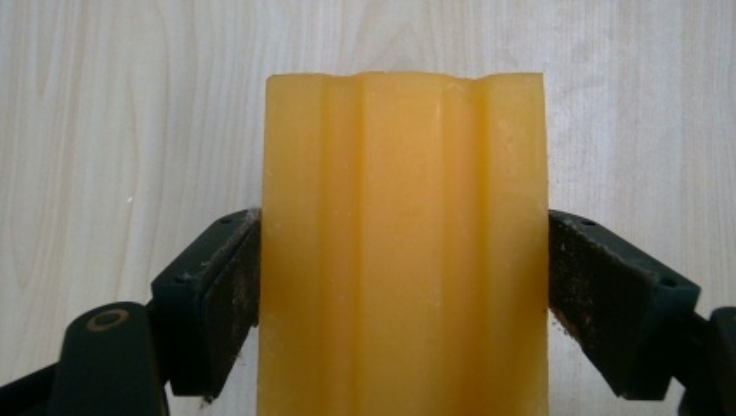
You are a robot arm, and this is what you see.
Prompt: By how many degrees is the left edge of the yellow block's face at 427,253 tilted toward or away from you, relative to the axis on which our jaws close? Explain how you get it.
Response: Normal (right, down, forward): (0.04, -0.04, -1.00)
Line between the fingertips: (1.00, 0.00, 0.00)
Result: 2 degrees toward

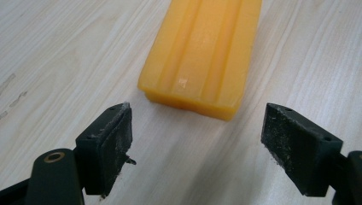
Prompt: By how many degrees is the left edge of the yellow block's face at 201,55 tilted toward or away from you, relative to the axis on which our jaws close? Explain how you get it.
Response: Normal (right, down, forward): (-0.09, -0.32, -0.94)
Line between the fingertips: (1.00, 0.00, 0.00)
Result: 5 degrees away

